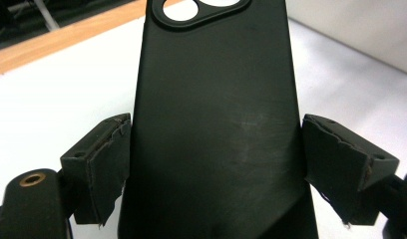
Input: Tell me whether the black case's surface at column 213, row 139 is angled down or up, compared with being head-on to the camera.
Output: Up
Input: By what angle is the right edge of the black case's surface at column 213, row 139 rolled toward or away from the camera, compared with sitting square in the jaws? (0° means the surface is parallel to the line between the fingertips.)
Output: 1° away from the camera
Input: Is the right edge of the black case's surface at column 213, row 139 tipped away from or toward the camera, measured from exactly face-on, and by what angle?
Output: 6° away from the camera
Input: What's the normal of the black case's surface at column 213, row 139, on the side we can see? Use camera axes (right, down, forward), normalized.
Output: x=0.05, y=-0.29, z=-0.96
